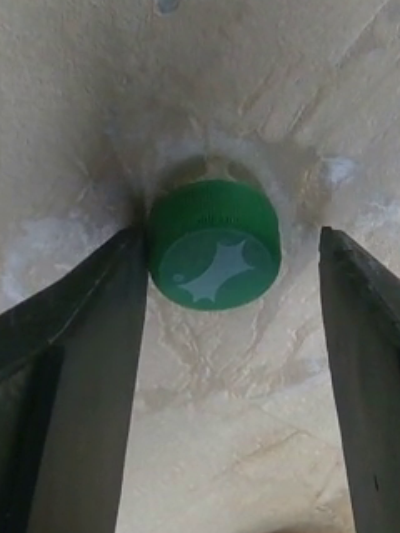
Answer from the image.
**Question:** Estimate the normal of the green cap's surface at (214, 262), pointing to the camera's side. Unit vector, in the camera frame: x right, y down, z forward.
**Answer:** (0.06, 0.66, -0.75)

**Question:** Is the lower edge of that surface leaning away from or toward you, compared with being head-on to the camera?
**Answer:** away from me

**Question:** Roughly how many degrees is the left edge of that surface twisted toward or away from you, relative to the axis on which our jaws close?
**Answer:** 6° toward me

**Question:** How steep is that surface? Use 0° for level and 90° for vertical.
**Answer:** 3°

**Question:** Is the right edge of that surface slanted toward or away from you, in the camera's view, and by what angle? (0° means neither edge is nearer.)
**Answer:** 6° away from me

